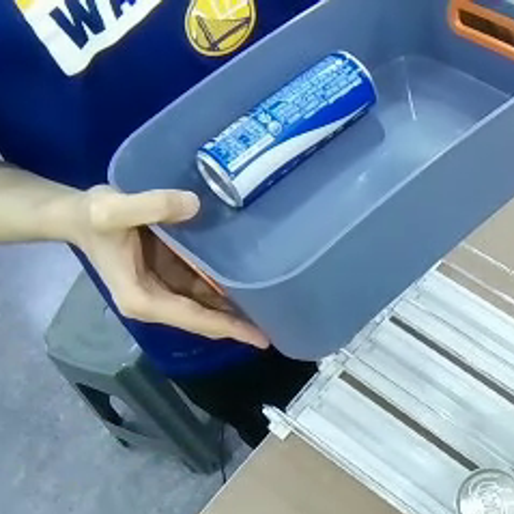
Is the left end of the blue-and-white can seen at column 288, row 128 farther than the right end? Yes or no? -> No
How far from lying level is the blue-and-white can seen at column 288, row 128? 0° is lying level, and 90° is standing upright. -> 0 deg
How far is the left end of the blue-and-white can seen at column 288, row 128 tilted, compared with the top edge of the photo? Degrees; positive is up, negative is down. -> -38
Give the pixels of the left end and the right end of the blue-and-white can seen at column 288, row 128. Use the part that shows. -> column 212, row 189 and column 367, row 69
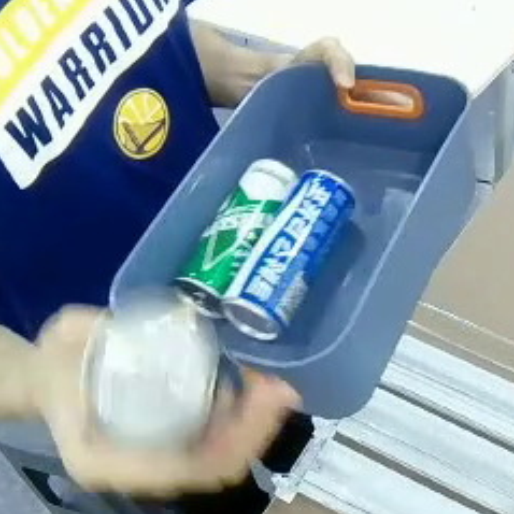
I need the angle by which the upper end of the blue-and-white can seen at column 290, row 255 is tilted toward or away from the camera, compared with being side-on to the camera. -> 24 deg away from the camera
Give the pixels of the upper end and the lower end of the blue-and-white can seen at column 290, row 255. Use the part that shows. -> column 338, row 177 and column 244, row 333
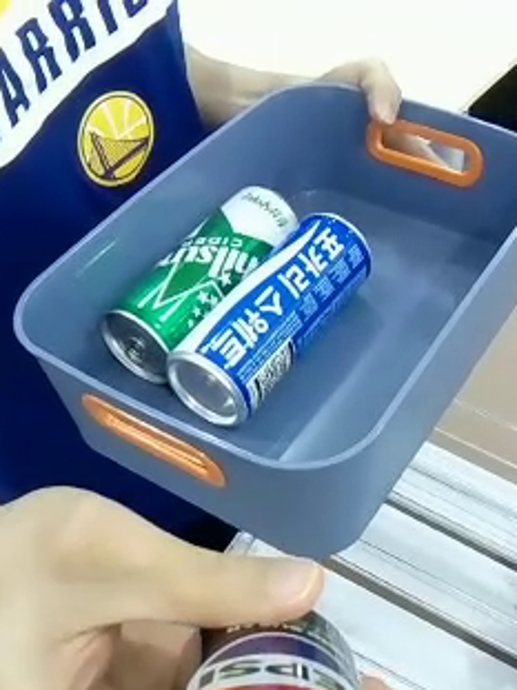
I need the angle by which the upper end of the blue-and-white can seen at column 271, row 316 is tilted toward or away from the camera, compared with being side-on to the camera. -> 33 deg away from the camera
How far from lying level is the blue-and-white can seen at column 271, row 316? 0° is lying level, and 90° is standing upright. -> 2 deg
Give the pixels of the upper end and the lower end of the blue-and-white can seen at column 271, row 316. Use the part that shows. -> column 354, row 227 and column 189, row 407
